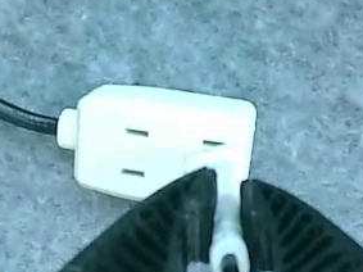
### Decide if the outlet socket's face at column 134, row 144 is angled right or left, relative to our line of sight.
left

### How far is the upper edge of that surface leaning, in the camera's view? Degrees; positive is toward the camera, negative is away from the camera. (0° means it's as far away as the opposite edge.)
17

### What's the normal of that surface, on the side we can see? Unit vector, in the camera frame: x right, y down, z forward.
x=-0.29, y=0.26, z=-0.92

